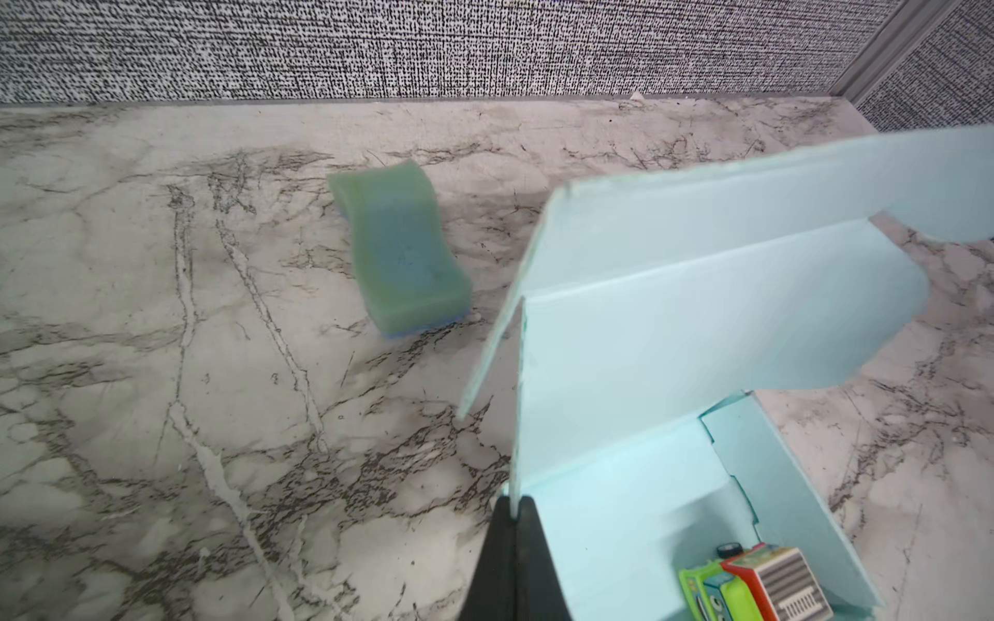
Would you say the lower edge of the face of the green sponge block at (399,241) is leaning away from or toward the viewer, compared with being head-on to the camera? toward the viewer
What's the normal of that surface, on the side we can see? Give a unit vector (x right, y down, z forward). x=0.14, y=-0.48, z=-0.87
